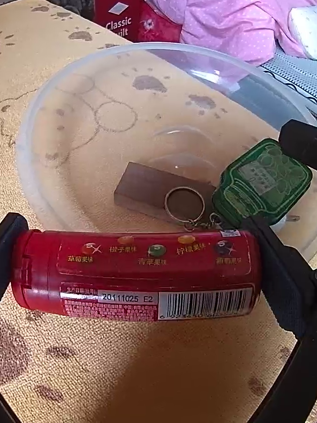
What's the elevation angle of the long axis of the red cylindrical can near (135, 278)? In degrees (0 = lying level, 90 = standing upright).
6 degrees
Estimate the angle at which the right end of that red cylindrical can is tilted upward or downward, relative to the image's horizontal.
down by 1 degree
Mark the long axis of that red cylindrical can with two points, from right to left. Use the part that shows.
(261, 272) and (10, 266)
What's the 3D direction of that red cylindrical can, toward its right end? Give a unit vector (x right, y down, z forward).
(1.00, 0.00, 0.03)
